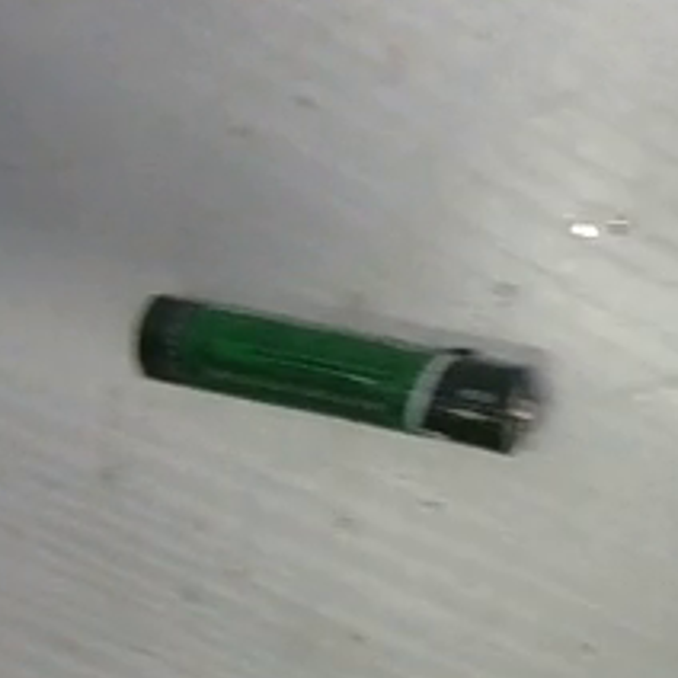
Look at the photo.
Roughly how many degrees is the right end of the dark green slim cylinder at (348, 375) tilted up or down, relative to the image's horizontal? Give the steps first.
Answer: Ends: right (538, 415); left (139, 332)
Result: down by 12°
